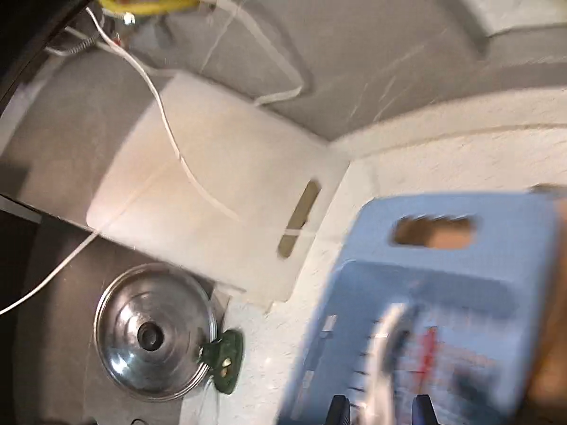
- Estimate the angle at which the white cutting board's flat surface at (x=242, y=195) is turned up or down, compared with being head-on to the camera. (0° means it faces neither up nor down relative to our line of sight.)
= up by 12 deg
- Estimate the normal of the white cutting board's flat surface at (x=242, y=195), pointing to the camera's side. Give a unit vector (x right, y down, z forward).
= [0.32, -0.13, -0.94]
